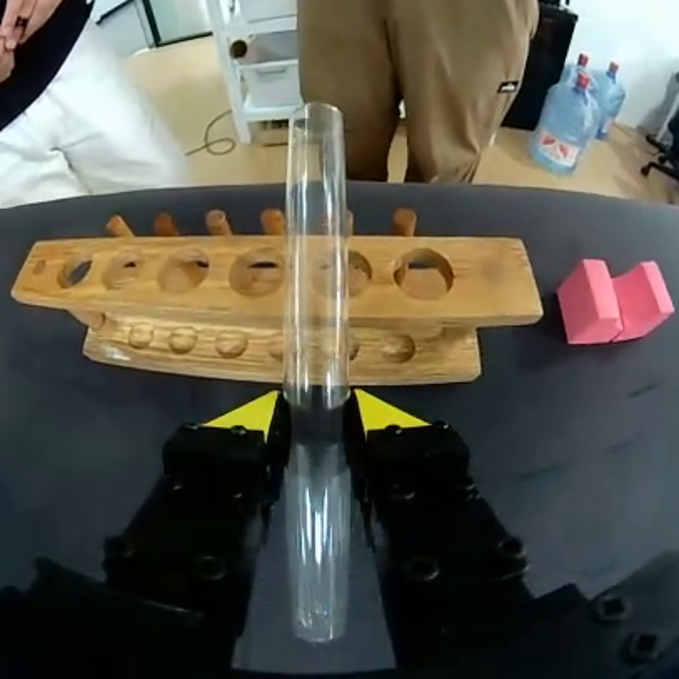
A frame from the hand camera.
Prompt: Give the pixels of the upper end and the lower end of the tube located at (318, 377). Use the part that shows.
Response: (314, 104) and (327, 641)

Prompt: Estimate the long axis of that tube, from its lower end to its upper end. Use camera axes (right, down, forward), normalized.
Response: (-0.03, -1.00, 0.01)

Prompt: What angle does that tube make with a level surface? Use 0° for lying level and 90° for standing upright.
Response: 21°

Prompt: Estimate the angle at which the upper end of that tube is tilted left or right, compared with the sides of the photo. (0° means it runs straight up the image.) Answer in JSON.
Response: {"direction": "left", "degrees": 1}

